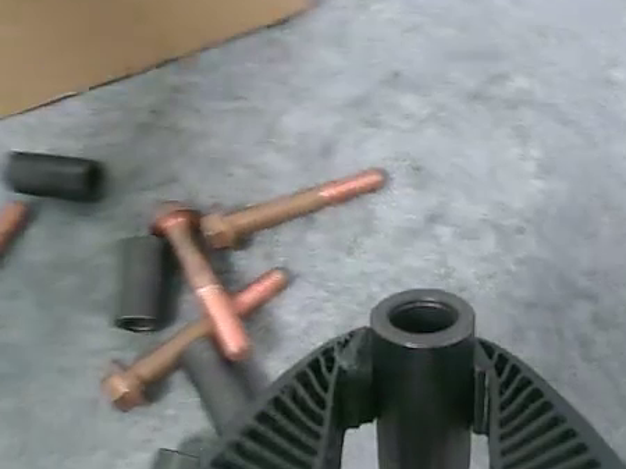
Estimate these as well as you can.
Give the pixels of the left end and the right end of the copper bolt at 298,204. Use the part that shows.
203,236 and 386,175

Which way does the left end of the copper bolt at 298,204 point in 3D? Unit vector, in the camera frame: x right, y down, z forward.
[-0.94, 0.34, -0.08]

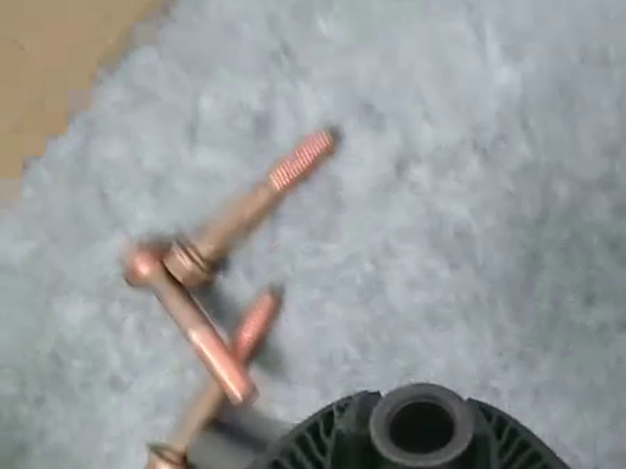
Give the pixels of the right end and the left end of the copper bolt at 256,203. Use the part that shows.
332,131 and 176,278

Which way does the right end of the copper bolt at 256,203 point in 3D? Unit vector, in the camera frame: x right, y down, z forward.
[0.72, -0.69, -0.06]

